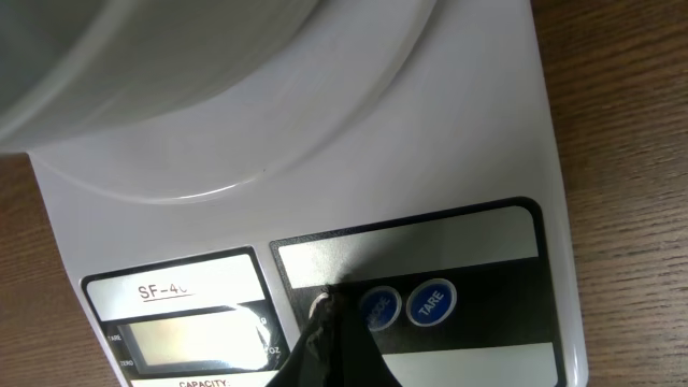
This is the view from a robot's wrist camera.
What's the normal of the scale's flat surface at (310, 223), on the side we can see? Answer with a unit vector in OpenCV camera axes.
(-0.22, 0.26, -0.94)
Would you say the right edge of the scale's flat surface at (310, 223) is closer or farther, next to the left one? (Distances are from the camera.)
closer
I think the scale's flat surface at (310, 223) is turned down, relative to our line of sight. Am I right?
yes
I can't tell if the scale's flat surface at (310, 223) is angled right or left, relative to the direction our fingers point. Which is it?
left
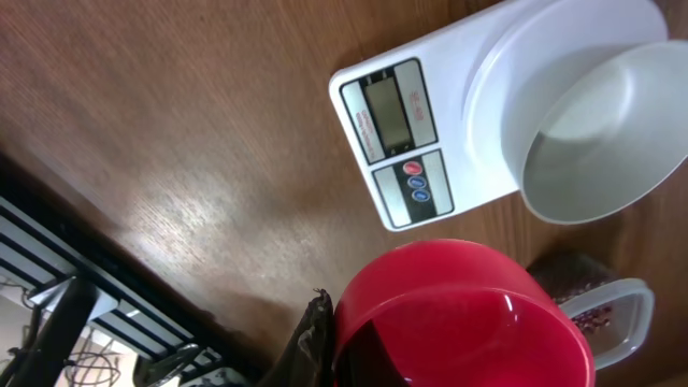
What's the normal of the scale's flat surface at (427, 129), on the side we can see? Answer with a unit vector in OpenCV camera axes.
(0.07, 0.60, -0.80)
